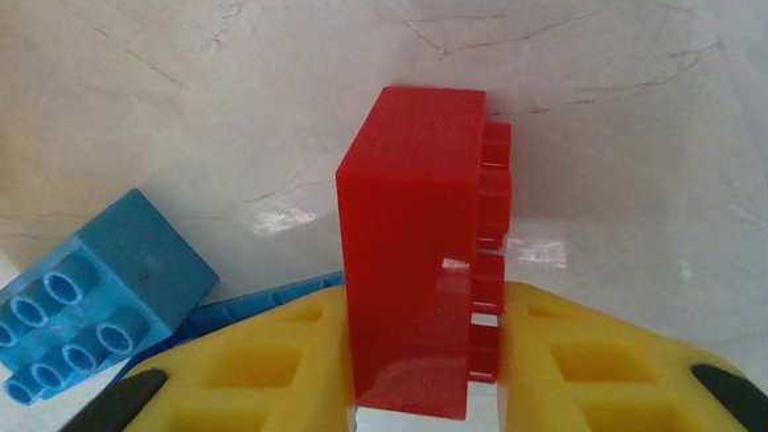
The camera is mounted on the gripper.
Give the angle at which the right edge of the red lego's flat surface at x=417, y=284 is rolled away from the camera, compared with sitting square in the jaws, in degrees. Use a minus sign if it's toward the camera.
-7
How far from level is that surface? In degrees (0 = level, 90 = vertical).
6°
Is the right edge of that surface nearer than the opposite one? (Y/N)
Y
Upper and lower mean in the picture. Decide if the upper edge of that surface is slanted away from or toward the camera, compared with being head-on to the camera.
toward the camera
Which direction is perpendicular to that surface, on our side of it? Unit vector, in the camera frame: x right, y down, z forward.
x=-0.18, y=0.57, z=-0.80
